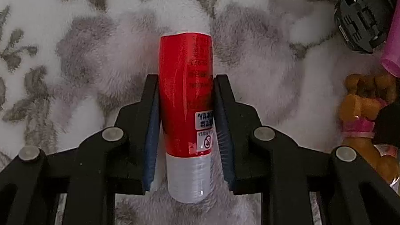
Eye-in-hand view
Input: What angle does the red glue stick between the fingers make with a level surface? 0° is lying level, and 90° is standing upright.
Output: 13°.
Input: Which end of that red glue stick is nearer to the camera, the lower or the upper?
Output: Upper.
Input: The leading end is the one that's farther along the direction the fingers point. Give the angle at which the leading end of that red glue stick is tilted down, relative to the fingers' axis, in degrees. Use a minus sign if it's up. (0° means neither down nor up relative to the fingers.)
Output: -70
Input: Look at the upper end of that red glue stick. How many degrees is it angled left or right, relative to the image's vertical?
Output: Left by 2°.
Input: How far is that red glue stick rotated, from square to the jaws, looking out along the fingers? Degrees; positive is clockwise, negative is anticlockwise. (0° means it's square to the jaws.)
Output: -2
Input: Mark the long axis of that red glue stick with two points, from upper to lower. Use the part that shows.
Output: (184, 32) and (189, 204)
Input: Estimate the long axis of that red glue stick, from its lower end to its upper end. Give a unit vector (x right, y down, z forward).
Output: [-0.02, -0.96, -0.27]
